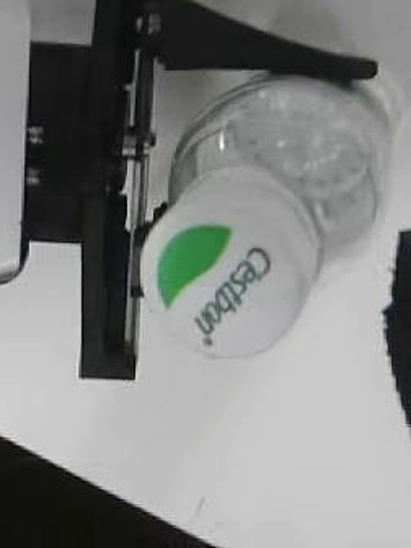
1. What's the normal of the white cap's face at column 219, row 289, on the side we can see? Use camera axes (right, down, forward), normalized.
[-0.22, 0.33, -0.92]
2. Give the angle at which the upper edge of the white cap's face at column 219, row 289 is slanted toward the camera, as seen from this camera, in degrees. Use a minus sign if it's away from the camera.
21
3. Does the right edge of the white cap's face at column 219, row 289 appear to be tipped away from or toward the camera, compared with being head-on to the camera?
toward
